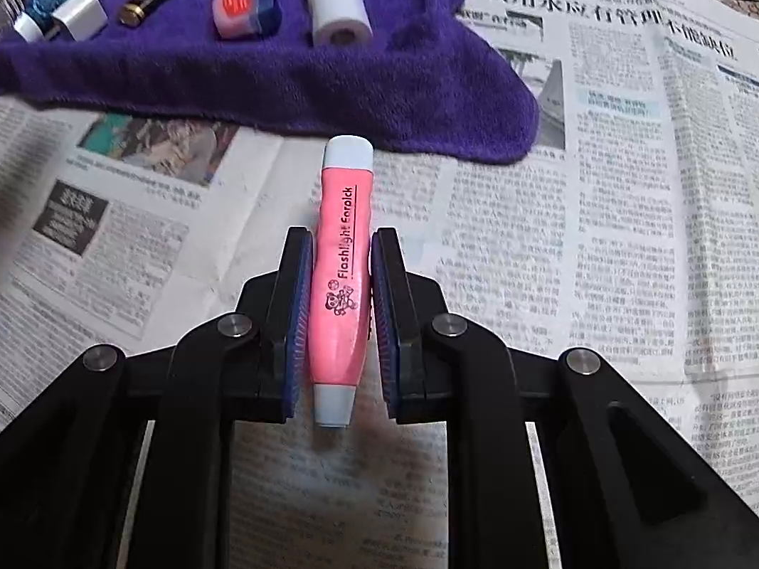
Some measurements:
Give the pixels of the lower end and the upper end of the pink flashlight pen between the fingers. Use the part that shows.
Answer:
[331, 427] and [350, 135]
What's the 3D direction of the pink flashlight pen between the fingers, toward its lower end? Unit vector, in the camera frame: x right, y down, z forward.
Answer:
x=-0.02, y=0.97, z=-0.26
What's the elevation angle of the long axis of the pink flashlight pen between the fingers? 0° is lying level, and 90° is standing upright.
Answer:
2°
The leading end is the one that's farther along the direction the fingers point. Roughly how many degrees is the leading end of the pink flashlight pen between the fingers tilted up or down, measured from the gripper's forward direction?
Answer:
up by 40°
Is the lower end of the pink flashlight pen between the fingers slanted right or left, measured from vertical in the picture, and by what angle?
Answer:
left by 4°
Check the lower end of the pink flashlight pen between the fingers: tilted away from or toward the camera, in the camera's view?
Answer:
toward the camera
